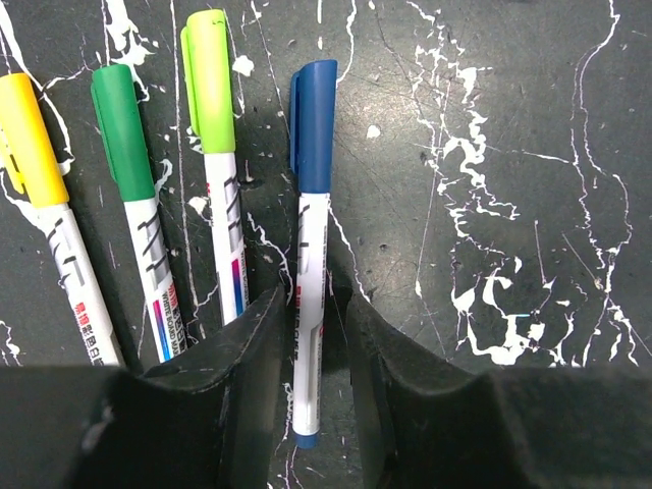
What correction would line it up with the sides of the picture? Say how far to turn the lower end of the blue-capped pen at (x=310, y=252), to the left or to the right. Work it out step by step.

Ends: lower (x=305, y=447); upper (x=315, y=60)
Result: turn it 1° right

